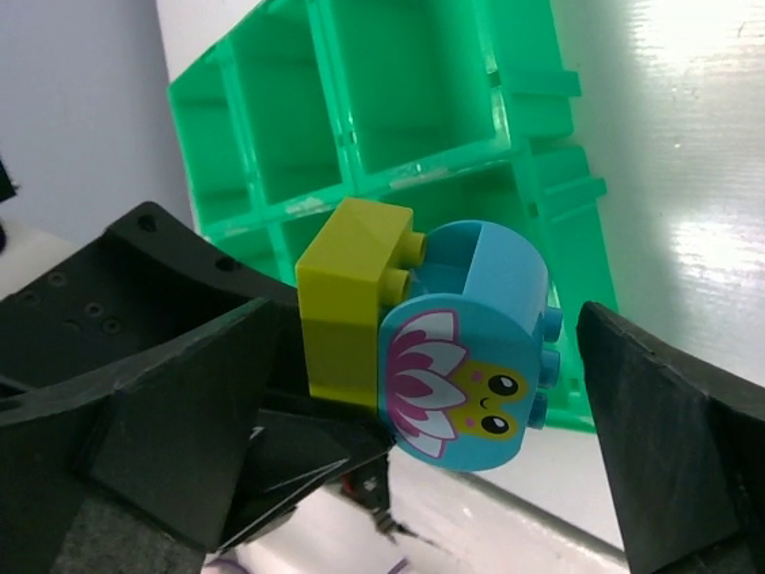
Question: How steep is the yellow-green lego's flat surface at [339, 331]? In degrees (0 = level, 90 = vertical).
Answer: 31 degrees

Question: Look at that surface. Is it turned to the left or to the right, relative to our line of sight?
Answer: left

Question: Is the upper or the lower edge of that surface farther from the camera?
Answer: lower

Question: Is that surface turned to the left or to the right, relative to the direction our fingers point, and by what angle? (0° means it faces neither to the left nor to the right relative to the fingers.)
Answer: left by 13 degrees

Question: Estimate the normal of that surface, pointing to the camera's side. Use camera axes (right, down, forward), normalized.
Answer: [-0.32, 0.58, -0.75]

